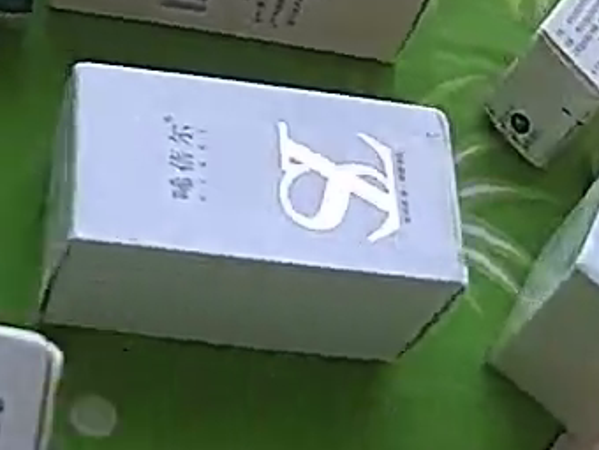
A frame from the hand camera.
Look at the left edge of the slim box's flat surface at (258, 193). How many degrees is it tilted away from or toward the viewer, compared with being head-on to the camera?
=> Toward the viewer by 20°.
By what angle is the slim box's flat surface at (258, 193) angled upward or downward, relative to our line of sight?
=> Upward by 32°.
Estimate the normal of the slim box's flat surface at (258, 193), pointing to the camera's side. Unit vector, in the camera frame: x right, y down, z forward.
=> (0.33, -0.48, -0.81)
